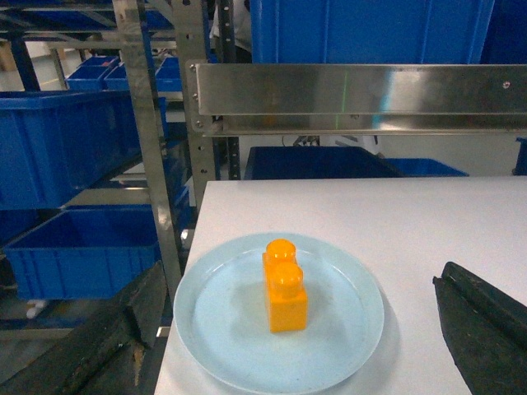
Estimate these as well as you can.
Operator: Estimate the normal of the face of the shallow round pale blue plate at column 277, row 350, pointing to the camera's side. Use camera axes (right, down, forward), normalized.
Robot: [0.01, -0.88, -0.48]
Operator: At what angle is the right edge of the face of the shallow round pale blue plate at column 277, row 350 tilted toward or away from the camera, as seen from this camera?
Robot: 2° away from the camera.
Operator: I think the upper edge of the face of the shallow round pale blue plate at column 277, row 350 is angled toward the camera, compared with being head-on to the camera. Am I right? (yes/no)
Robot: No.
